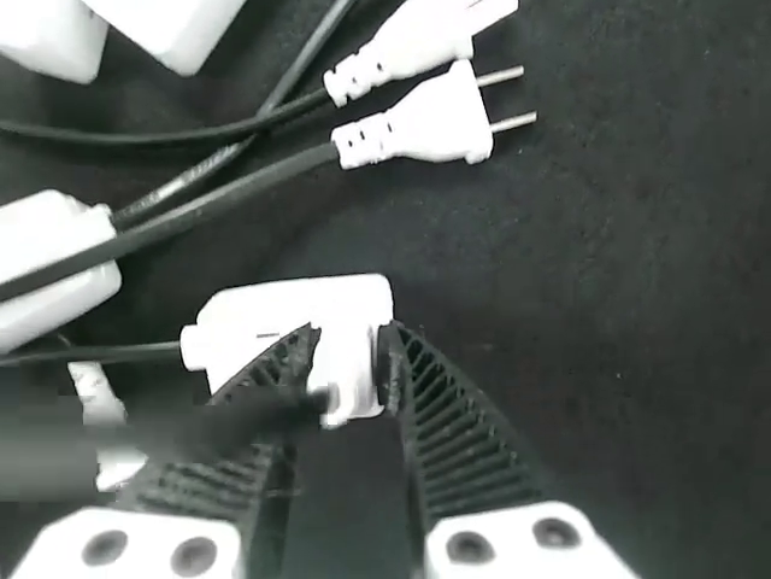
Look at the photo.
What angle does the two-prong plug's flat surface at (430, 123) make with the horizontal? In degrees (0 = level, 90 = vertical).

9°.

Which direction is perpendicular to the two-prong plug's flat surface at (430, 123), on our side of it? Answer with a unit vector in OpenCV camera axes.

x=-0.07, y=0.35, z=-0.94

